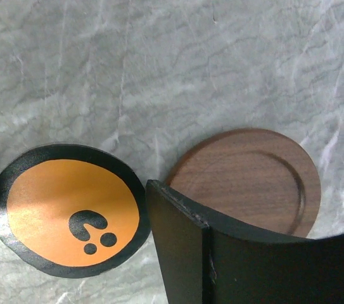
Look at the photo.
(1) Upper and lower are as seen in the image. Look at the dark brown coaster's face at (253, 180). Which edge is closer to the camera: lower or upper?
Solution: upper
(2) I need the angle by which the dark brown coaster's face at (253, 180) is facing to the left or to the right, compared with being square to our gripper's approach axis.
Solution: 2 degrees right
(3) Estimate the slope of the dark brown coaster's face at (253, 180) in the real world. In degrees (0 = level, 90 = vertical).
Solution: 3 degrees
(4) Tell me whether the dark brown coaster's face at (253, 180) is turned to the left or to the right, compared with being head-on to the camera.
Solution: right
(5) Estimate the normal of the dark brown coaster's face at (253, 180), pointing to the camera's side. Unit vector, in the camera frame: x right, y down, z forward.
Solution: [0.33, 0.30, -0.89]
